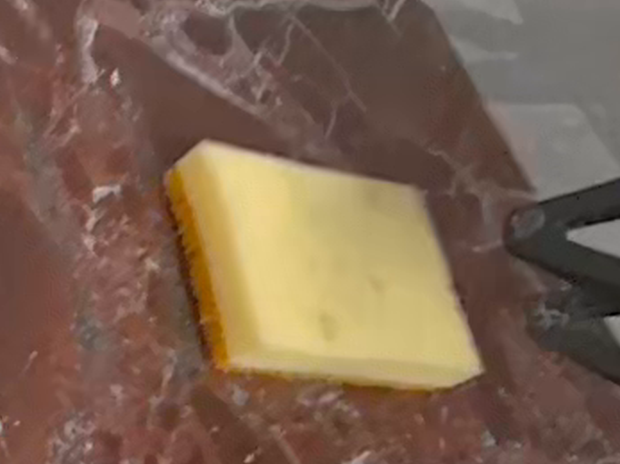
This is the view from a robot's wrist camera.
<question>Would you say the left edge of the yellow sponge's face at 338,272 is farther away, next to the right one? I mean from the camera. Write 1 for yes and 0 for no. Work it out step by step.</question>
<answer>Normal (right, down, forward): x=0.75, y=-0.41, z=-0.53
Result: 0</answer>
